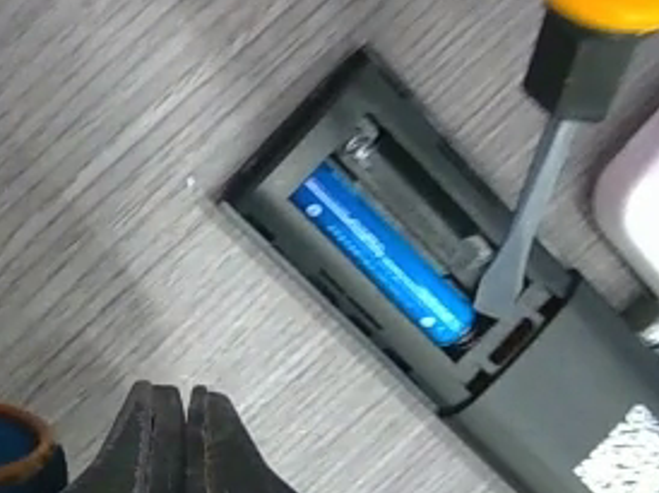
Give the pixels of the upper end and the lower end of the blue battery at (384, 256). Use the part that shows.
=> (307, 178) and (464, 337)
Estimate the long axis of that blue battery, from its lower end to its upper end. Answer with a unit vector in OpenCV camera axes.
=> x=-0.68, y=-0.68, z=-0.27
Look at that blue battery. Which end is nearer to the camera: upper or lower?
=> The upper end.
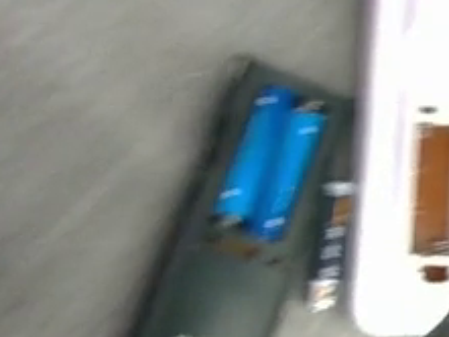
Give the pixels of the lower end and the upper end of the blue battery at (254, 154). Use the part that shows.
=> (228, 223) and (280, 86)
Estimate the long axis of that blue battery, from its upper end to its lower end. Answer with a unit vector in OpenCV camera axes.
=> x=-0.33, y=0.93, z=-0.15
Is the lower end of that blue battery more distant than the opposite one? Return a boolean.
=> False
